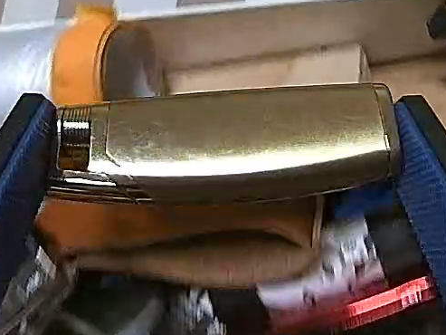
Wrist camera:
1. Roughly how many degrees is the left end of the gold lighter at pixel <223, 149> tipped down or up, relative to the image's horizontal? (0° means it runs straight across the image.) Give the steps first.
Ends: left <48, 156>; right <397, 130>
Result: Down by 4°.
